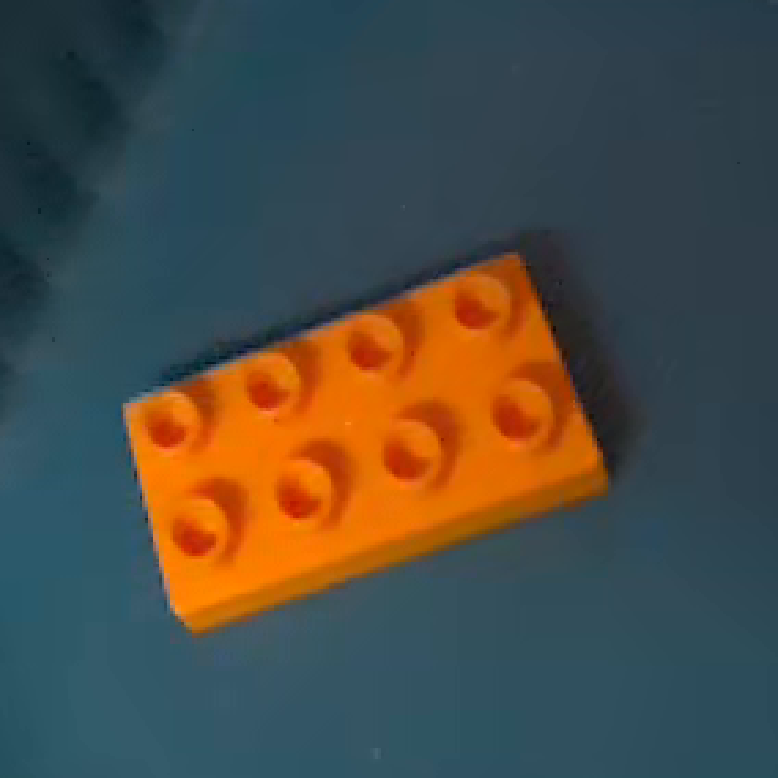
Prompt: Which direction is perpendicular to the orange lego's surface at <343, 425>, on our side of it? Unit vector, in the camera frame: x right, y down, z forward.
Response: [-0.23, -0.30, -0.92]

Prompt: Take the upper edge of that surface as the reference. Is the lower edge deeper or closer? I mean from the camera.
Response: Closer.

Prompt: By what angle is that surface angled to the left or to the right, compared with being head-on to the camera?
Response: 15 degrees left.

